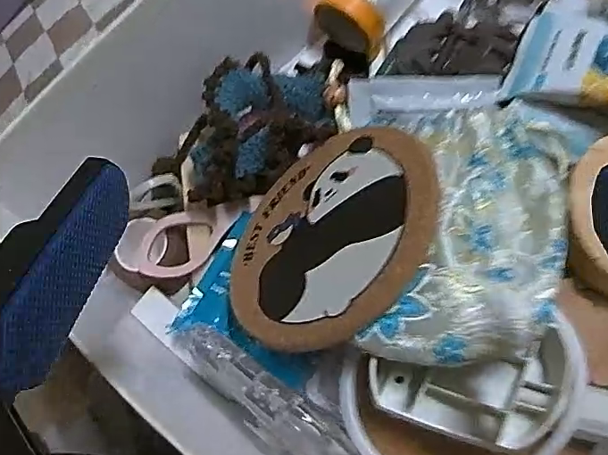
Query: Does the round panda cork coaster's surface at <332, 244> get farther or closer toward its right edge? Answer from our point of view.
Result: Closer.
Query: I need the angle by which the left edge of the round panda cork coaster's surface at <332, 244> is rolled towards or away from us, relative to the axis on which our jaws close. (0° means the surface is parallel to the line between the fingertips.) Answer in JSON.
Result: {"direction": "away", "degrees": 37}
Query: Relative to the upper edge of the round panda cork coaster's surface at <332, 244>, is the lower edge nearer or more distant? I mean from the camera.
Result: Nearer.
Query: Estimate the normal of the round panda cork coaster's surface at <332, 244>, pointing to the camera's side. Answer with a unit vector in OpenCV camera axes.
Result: (-0.66, -0.50, -0.57)
